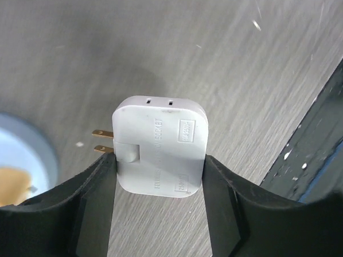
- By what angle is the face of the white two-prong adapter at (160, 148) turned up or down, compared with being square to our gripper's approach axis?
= 26° up
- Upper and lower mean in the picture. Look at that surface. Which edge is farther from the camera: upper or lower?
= lower
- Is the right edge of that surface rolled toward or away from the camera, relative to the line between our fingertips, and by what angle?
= 6° toward
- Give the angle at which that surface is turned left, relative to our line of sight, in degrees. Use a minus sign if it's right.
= 7
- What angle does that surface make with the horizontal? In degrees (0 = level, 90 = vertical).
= 16°
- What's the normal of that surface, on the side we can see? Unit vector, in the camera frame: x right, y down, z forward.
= x=-0.07, y=0.41, z=-0.91
